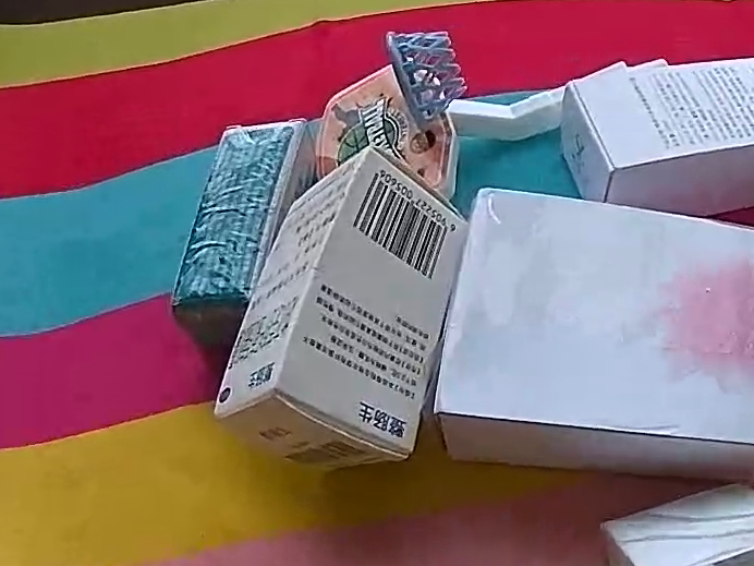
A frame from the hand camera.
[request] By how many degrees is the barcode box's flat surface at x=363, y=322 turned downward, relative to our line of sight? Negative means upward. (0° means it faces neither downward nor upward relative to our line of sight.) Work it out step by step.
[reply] Normal (right, down, forward): (0.55, -0.25, -0.80)
Result: -15
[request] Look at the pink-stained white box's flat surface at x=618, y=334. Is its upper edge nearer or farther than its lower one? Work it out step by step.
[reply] Normal (right, down, forward): (-0.17, -0.53, -0.83)
Result: farther
